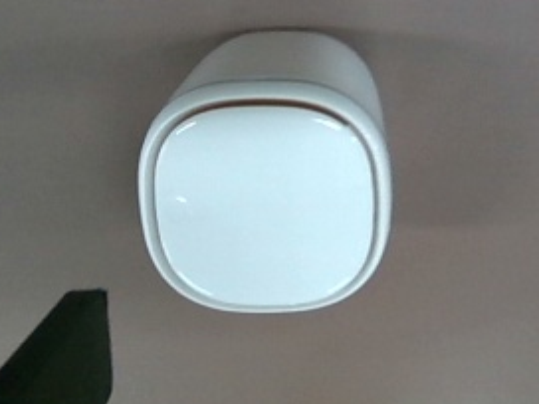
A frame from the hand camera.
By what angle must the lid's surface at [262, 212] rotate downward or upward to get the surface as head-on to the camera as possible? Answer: turn it upward by 29 degrees
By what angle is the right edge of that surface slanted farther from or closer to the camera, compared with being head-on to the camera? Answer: closer to the camera by 7 degrees
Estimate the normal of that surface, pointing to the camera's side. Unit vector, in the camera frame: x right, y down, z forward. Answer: x=-0.10, y=0.47, z=-0.88
